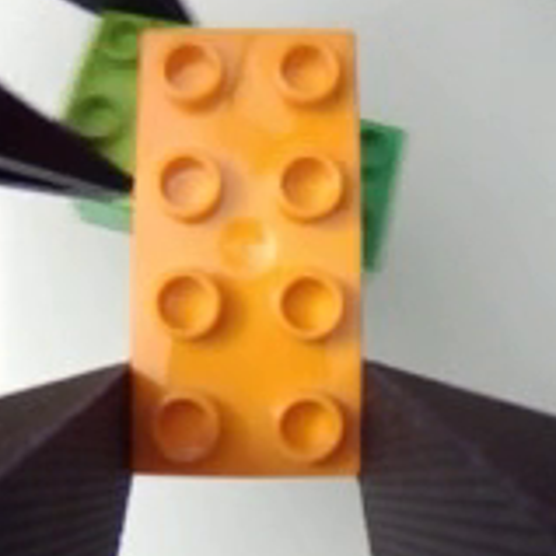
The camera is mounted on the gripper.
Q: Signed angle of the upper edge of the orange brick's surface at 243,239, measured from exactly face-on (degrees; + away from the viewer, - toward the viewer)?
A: 11
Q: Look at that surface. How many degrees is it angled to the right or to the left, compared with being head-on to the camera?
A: Left by 3°
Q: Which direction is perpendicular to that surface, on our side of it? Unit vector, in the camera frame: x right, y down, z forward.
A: [0.00, -0.14, -0.99]
